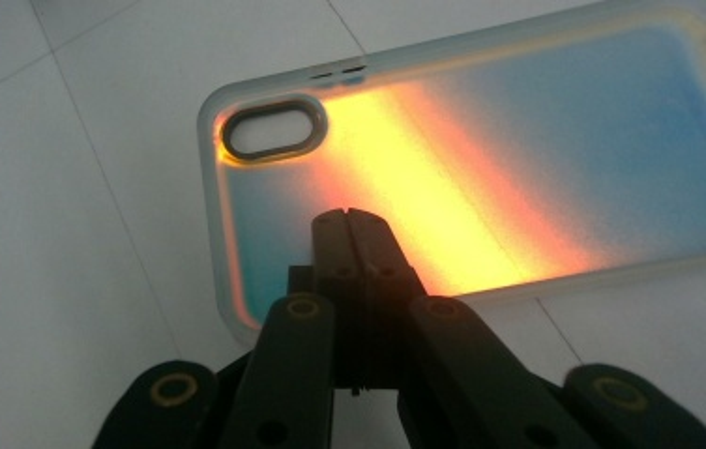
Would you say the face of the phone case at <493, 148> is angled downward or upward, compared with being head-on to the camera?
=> up
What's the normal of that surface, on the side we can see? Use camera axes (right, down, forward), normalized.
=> [-0.04, -0.21, -0.98]
